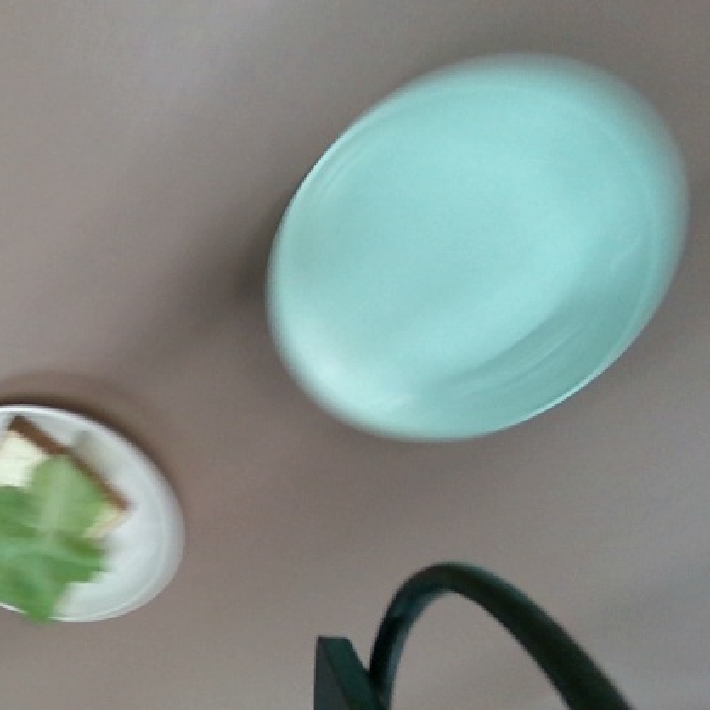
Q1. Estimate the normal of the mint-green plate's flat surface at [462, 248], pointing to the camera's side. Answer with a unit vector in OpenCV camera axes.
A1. [0.12, 0.43, -0.90]

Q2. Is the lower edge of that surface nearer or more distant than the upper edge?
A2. more distant

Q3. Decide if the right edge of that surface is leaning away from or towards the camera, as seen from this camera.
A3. away

